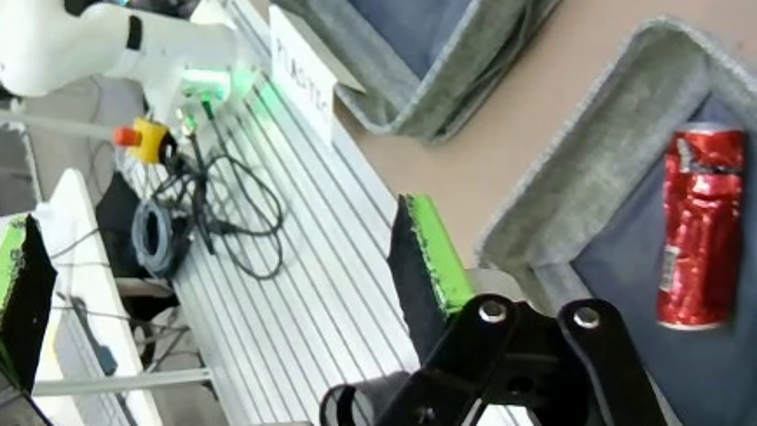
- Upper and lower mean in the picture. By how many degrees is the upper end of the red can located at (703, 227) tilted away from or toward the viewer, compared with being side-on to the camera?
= away by 1 degree
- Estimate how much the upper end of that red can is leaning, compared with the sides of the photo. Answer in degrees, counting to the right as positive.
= 4
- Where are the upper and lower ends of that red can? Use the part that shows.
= (706, 123) and (691, 330)
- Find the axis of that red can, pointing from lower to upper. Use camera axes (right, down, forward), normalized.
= [0.10, -0.99, 0.02]
